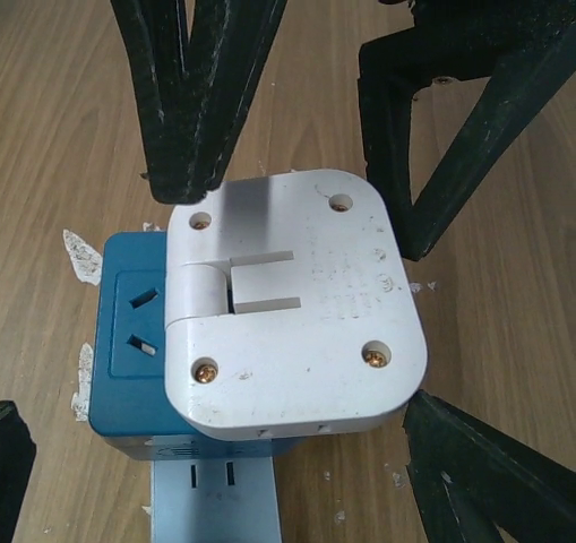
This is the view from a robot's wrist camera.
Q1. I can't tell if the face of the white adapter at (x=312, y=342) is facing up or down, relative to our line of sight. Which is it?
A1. up

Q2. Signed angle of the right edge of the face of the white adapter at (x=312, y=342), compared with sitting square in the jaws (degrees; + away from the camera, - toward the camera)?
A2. -9

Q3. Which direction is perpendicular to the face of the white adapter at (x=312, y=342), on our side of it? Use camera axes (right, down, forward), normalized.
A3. [-0.02, -0.47, -0.88]

